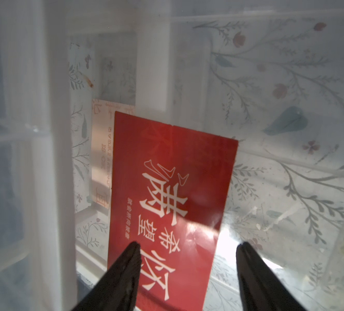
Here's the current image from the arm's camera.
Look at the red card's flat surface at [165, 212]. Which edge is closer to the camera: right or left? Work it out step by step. Normal (right, down, forward): x=-0.54, y=0.14, z=-0.83
Result: Right
